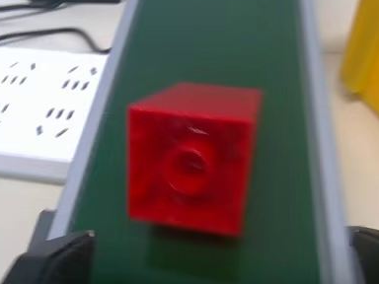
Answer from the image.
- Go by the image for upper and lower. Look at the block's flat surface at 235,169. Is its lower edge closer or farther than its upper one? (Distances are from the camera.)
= farther
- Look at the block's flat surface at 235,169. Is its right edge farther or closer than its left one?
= closer
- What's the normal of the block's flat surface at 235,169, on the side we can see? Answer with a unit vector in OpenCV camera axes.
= x=-0.34, y=0.26, z=-0.90
